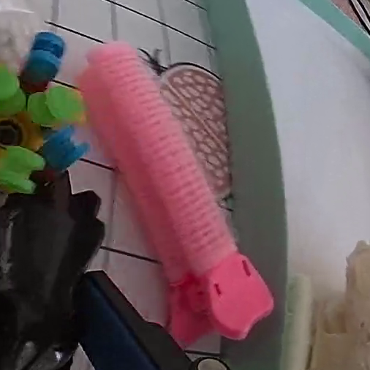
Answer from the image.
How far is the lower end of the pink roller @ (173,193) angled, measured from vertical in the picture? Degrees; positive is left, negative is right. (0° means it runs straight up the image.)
-24
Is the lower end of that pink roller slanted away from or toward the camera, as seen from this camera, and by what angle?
Toward by 4°
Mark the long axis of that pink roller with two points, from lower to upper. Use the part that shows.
(227,345) and (97,48)
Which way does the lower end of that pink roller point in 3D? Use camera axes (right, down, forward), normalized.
(0.45, 0.89, -0.06)
